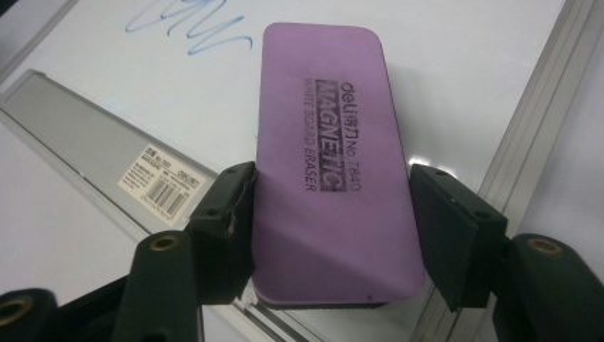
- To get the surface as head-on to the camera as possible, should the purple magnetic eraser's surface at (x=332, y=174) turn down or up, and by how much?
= Turn it down by 26°
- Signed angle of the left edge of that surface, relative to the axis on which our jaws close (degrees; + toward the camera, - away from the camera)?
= 3
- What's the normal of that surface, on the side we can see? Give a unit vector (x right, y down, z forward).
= [0.06, -0.45, -0.89]
